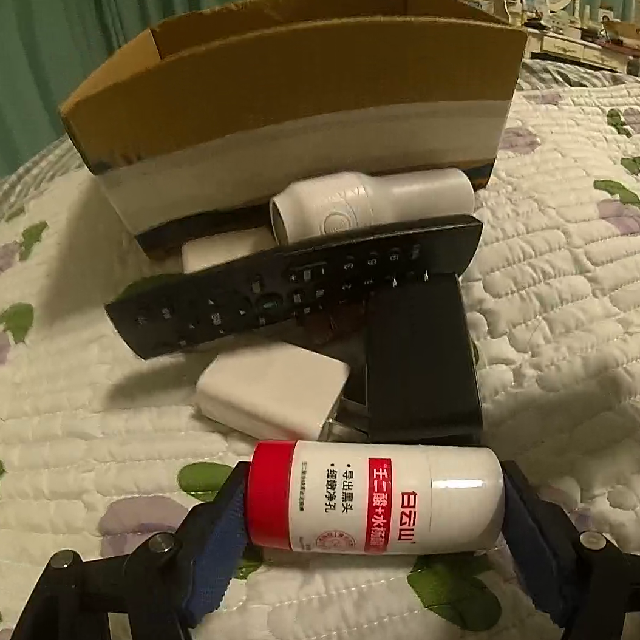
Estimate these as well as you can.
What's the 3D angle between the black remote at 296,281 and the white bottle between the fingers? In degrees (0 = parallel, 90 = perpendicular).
21 degrees
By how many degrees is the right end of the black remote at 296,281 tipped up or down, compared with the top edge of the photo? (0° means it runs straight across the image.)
Up by 16 degrees
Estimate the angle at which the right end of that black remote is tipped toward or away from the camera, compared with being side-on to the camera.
Away from the camera by 3 degrees
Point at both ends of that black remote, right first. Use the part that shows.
485,239 and 114,341
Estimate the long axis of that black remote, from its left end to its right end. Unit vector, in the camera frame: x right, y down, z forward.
(0.96, -0.27, 0.07)
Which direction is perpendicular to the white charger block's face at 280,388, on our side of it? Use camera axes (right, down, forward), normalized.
(0.03, -0.72, -0.69)
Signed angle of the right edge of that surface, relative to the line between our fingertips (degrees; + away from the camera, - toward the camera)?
7
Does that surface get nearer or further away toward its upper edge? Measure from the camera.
Further away
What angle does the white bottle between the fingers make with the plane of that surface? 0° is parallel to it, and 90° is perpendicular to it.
3 degrees
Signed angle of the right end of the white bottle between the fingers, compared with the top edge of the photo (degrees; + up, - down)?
-2
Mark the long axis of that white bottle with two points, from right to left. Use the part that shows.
503,499 and 246,492
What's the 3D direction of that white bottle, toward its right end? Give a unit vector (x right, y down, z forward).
(0.99, 0.05, -0.09)
